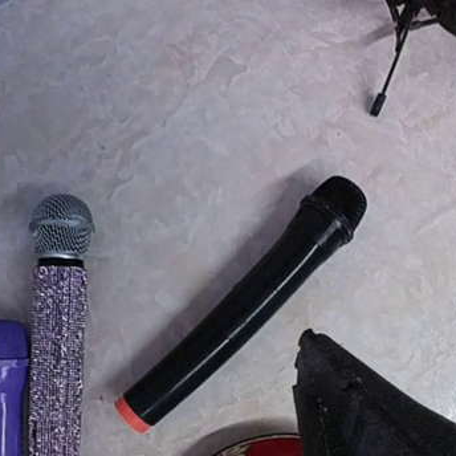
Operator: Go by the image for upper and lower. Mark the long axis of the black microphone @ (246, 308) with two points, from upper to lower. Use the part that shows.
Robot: (354, 184) and (126, 419)
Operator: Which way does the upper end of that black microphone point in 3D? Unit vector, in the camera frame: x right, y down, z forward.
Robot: x=0.68, y=-0.71, z=0.16
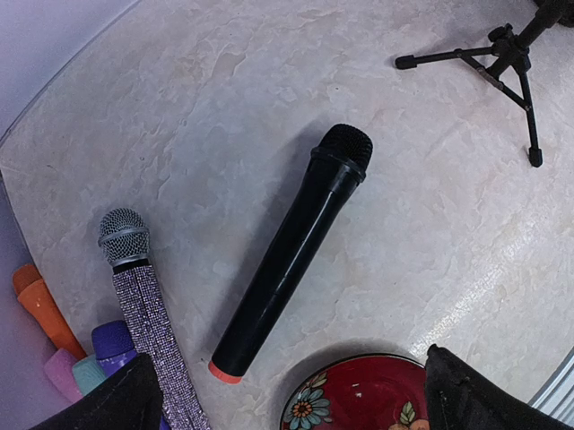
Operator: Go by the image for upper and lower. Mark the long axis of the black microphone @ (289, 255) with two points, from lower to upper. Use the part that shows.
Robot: (221, 379) and (356, 128)
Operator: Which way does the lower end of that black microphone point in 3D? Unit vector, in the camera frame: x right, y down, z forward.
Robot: x=-0.47, y=0.88, z=0.01
